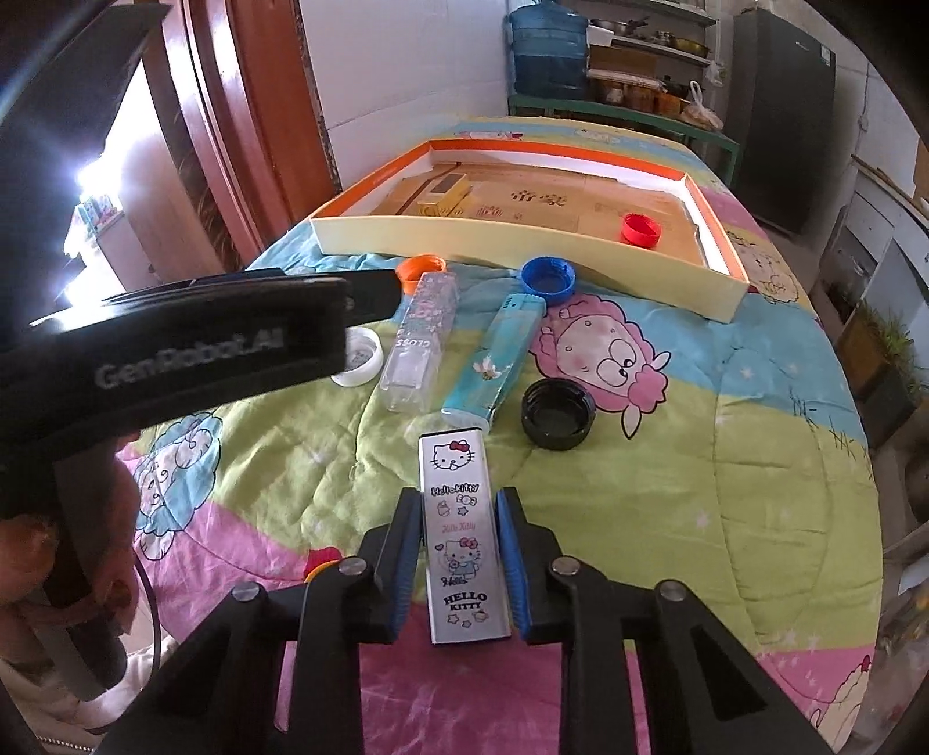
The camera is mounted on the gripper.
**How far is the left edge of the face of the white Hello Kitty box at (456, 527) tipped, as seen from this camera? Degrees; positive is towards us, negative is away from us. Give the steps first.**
Normal (right, down, forward): (-0.11, -0.61, -0.78)
Result: -8

